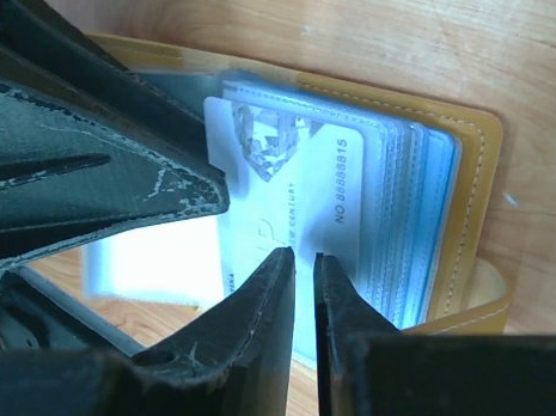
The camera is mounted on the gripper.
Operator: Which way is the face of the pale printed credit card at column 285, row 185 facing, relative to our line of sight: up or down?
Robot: Down.
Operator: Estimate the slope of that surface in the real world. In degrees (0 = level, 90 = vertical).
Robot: 4 deg.
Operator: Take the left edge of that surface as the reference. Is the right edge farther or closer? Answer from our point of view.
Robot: Closer.
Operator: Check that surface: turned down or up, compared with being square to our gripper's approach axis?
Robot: Up.
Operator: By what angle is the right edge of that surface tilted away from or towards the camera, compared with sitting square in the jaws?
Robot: Towards the camera by 28 deg.
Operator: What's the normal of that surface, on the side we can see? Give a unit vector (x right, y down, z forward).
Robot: x=-0.55, y=0.39, z=-0.74
